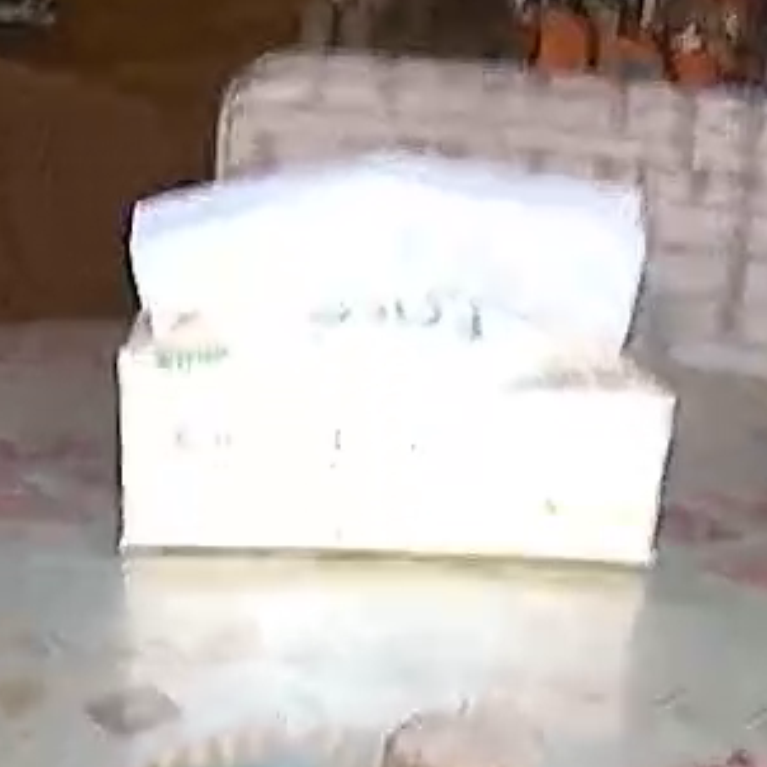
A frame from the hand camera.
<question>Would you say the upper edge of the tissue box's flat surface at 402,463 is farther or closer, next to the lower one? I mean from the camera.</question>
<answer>closer</answer>
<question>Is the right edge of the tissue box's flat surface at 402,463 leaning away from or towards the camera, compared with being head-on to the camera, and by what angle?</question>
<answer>6 deg away from the camera</answer>
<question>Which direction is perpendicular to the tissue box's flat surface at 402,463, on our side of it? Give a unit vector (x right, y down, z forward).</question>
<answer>x=0.08, y=0.21, z=-0.97</answer>
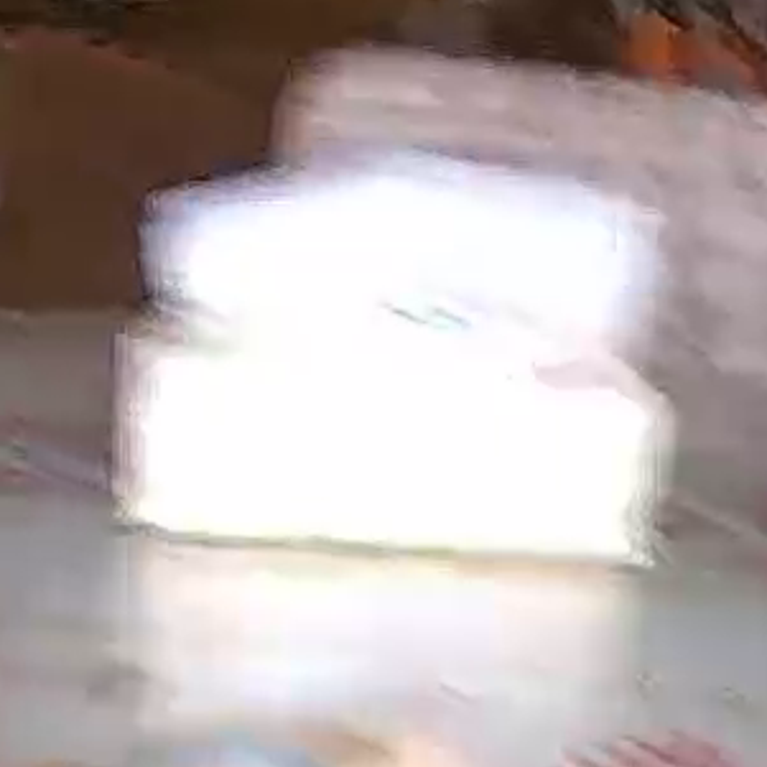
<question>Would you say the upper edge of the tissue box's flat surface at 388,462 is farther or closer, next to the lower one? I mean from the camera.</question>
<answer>closer</answer>
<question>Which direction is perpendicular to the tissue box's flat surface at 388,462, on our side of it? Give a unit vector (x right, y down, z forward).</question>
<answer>x=0.03, y=0.22, z=-0.97</answer>
